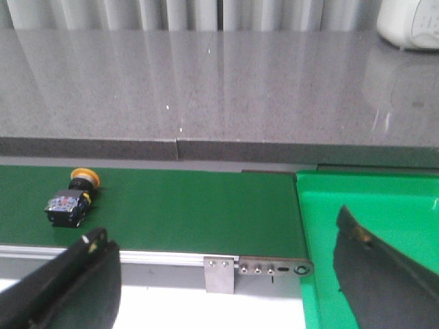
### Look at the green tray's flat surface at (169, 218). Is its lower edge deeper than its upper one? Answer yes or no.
no

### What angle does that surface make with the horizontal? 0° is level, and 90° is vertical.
2°

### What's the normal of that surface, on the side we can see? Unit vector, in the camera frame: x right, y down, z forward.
(-0.02, -0.78, -0.63)

